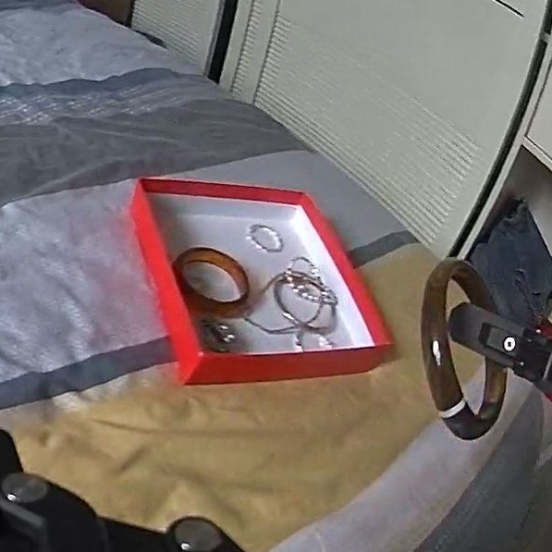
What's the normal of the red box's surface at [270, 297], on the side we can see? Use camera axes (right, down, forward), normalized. [0.44, -0.70, -0.57]
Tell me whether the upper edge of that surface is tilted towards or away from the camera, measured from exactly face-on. Away.
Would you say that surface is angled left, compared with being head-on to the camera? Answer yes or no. No.
